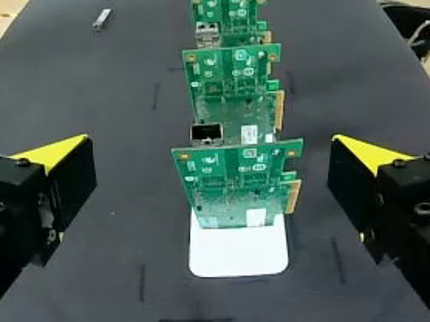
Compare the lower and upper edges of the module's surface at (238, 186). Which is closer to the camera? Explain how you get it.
Normal (right, down, forward): [-0.02, 0.85, -0.52]
Result: The upper edge

